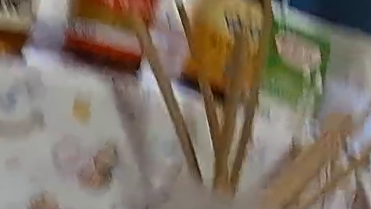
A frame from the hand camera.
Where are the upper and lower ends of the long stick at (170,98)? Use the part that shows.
(134,17) and (198,182)
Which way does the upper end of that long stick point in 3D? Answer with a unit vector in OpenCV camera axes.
[-0.27, -0.86, -0.44]
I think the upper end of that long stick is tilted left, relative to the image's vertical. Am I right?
yes
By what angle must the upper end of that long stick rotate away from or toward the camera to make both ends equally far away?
turn it 26° away from the camera
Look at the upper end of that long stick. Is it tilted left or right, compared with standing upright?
left
